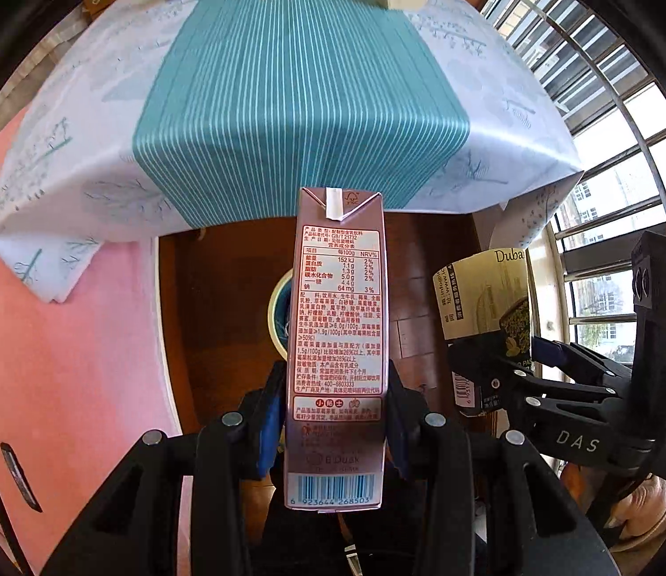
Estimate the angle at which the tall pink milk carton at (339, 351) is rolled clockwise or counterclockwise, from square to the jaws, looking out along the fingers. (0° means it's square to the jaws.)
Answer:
2° CW
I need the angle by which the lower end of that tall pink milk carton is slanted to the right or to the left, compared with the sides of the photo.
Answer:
2° left
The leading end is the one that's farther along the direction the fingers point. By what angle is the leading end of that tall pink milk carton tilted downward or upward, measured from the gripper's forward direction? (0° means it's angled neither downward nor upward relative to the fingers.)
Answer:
61° up
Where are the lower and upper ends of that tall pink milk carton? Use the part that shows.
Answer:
(333, 512) and (343, 187)
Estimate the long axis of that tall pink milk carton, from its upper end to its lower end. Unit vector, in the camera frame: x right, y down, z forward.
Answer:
(-0.03, 0.96, -0.28)
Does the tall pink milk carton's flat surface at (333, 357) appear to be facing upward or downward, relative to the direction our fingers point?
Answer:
up
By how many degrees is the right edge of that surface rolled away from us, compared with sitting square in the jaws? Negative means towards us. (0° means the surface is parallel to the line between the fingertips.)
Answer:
4
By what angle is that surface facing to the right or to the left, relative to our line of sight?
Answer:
5° right
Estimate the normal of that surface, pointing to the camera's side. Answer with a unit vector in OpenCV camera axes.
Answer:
(0.09, -0.28, -0.96)
